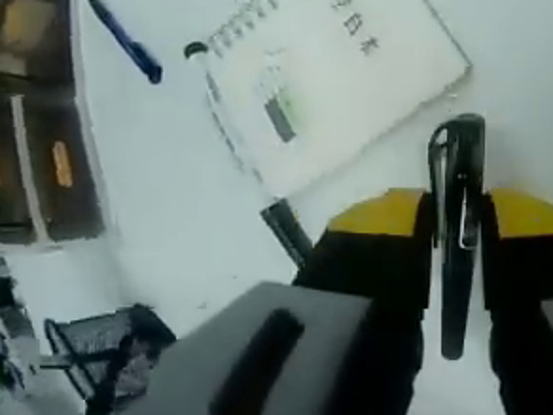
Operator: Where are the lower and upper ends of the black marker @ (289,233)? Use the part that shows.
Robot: (307,262) and (271,204)
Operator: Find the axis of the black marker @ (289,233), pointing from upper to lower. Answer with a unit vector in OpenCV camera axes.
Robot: (0.48, 0.88, 0.07)
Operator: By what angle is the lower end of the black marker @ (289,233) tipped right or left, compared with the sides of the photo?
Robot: Right by 32°.
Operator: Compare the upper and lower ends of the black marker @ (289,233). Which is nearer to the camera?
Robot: The upper end.
